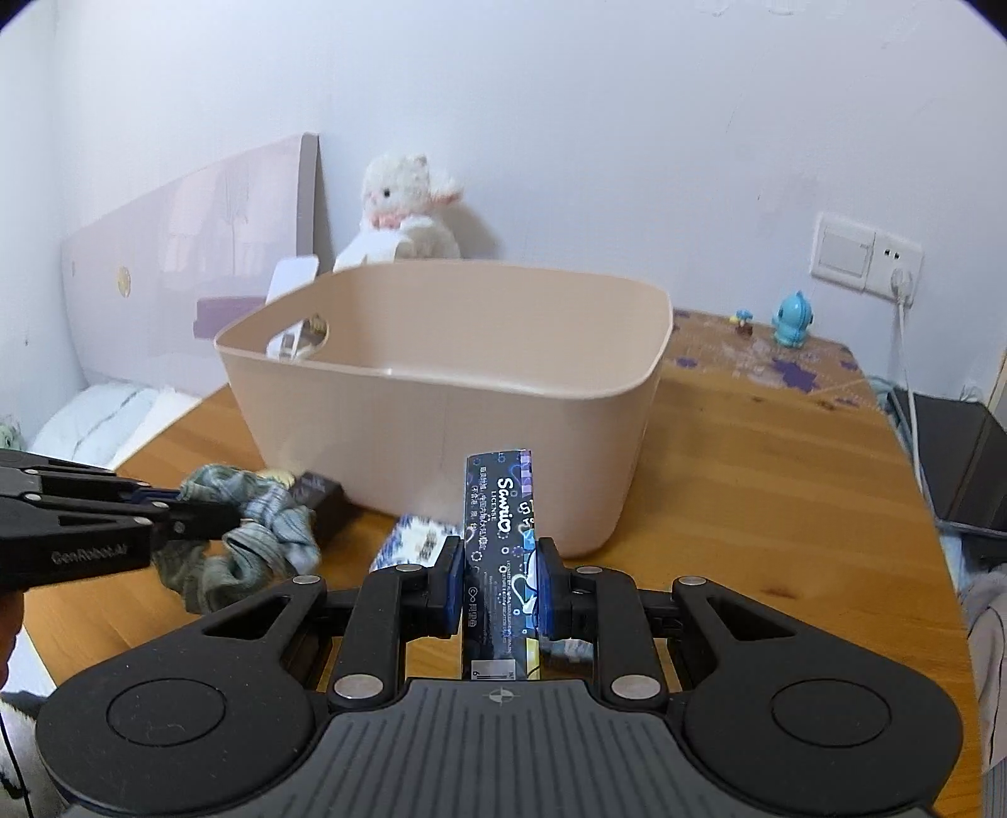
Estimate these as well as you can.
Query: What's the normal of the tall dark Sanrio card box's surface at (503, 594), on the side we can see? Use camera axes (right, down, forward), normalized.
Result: [-0.11, -0.74, -0.66]
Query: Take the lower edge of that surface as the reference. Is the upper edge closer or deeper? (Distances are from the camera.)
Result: deeper
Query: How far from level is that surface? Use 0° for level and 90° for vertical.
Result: 11°
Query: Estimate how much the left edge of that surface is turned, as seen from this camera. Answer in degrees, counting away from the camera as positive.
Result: 7
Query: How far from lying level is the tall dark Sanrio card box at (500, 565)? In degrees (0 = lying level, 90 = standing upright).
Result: 11°
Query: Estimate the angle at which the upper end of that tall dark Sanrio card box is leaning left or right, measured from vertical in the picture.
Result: 1° left
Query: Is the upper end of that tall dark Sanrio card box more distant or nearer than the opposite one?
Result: more distant
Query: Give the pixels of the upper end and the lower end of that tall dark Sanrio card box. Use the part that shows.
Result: (497, 450) and (502, 680)
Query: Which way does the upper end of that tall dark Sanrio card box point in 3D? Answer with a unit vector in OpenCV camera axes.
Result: [-0.02, -0.67, 0.74]
